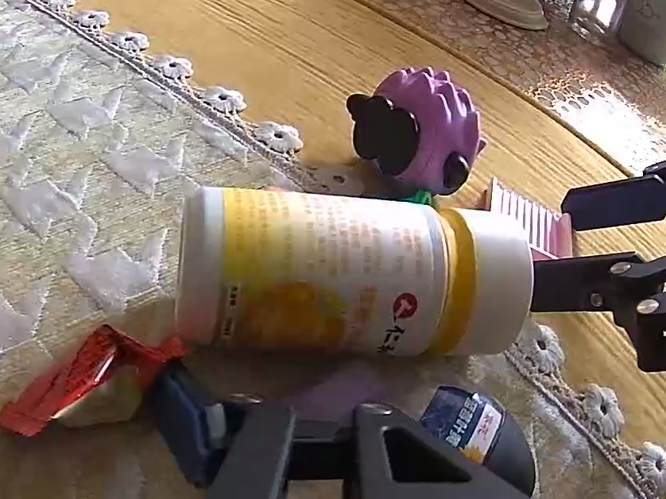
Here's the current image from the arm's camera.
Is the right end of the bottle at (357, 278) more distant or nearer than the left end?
More distant
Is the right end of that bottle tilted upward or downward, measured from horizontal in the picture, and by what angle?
5° down
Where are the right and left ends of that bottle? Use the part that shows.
(531, 293) and (178, 261)
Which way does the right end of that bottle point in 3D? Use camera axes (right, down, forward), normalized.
(0.96, 0.09, 0.27)
